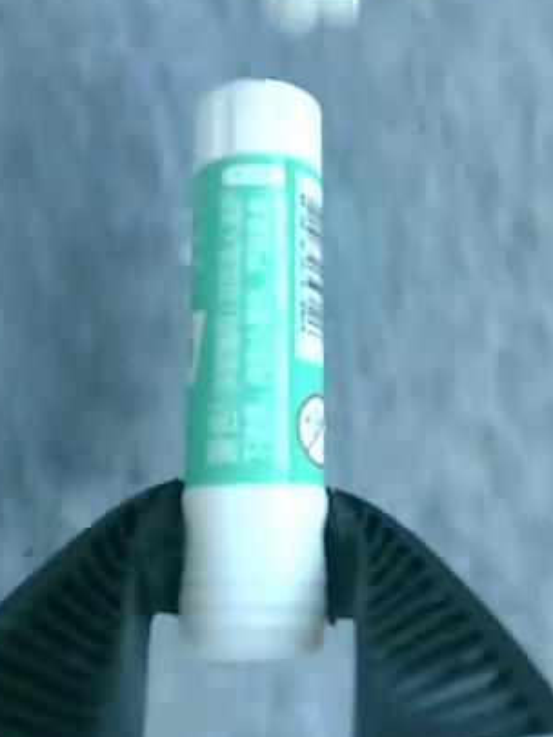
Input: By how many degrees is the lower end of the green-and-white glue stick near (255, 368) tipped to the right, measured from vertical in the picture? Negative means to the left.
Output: 0
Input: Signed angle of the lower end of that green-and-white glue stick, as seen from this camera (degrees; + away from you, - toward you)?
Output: -12
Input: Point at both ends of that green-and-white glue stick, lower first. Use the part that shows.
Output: (257, 659) and (253, 80)
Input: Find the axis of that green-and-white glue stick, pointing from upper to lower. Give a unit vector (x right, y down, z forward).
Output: [0.01, 0.98, -0.18]
